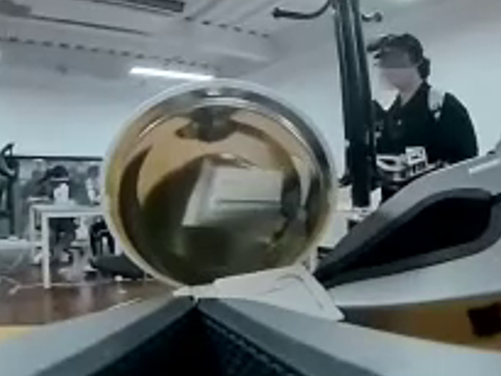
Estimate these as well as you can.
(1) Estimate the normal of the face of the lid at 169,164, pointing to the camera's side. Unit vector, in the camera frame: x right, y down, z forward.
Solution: [0.12, 0.35, -0.93]
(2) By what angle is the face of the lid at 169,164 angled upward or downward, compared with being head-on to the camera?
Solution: 17° down.
